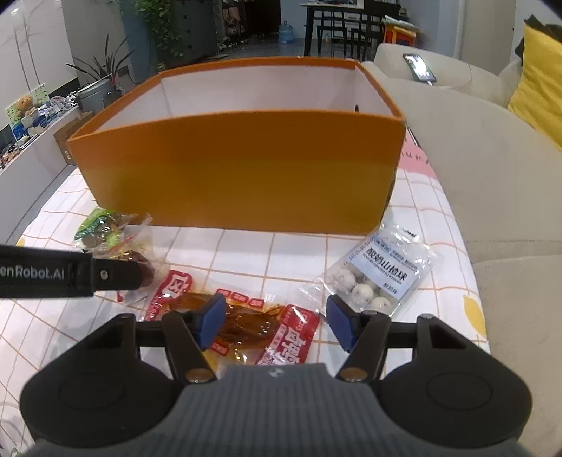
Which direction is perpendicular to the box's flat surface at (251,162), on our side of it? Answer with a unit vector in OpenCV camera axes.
[-0.10, 0.72, -0.68]
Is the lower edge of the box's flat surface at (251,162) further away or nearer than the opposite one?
Further away
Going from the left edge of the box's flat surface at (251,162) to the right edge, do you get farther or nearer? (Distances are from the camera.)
Nearer
